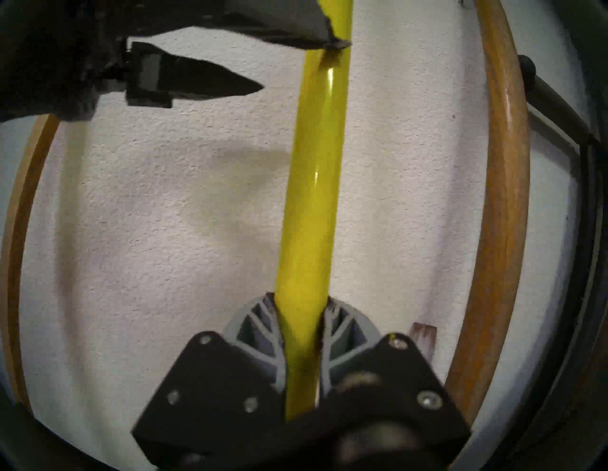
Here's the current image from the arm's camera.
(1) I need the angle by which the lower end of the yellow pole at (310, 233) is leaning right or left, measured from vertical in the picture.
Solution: left by 5°
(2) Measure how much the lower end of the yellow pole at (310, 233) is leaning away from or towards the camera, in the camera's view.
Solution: towards by 3°
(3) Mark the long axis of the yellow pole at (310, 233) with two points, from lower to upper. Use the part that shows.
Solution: (292, 420) and (325, 46)
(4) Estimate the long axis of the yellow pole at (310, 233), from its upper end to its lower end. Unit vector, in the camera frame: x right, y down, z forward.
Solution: (-0.09, 1.00, -0.02)
